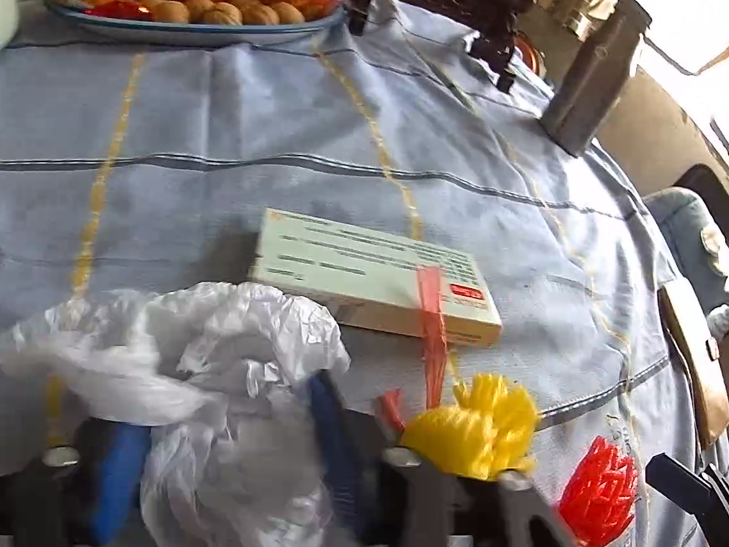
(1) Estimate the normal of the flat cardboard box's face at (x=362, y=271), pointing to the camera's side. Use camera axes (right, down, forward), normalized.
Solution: [0.34, -0.69, -0.64]
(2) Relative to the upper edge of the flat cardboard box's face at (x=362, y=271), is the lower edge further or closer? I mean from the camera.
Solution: closer
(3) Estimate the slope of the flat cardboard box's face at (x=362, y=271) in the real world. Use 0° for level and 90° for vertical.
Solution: 9°
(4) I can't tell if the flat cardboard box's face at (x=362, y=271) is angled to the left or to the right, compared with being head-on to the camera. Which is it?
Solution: right
